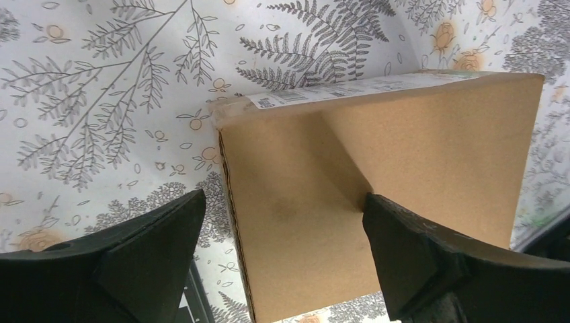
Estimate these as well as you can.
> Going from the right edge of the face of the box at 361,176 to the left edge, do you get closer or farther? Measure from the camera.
closer
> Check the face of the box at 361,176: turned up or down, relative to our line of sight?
down
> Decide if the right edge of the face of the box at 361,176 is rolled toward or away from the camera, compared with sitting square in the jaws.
away
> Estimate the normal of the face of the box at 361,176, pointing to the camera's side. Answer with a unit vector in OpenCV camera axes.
(0.26, 0.31, -0.91)
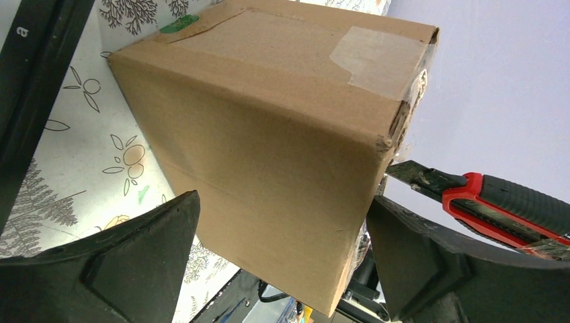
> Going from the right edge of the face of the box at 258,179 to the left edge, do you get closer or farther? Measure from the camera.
farther
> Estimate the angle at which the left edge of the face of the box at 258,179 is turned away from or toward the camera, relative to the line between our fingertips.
away by 29 deg
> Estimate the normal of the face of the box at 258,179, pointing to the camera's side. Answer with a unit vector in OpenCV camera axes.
(-0.48, 0.65, -0.59)
